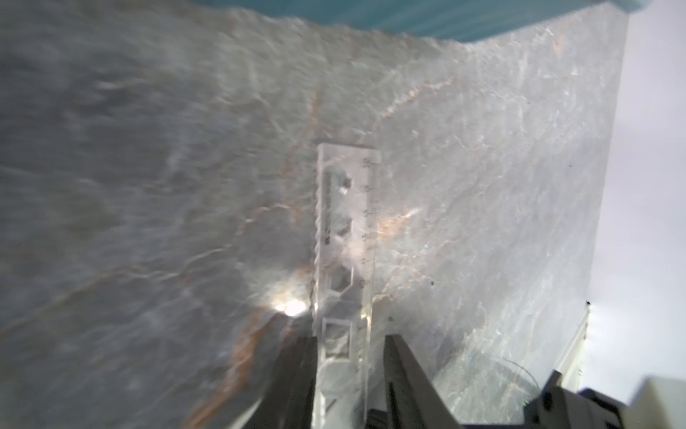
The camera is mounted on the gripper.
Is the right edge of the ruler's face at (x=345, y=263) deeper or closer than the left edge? Deeper.
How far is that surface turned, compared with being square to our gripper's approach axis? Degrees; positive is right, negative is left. 36
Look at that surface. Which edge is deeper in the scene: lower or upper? Lower.
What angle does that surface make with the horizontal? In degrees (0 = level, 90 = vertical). 1 degree.
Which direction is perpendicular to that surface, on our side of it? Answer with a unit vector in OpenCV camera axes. (0.57, 0.14, -0.81)
